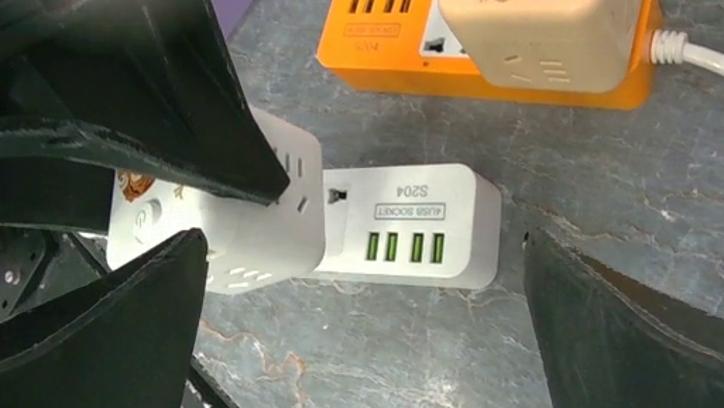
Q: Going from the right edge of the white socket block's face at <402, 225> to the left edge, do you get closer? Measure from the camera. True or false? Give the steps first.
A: Normal (right, down, forward): x=-0.52, y=-0.23, z=-0.82
Result: False
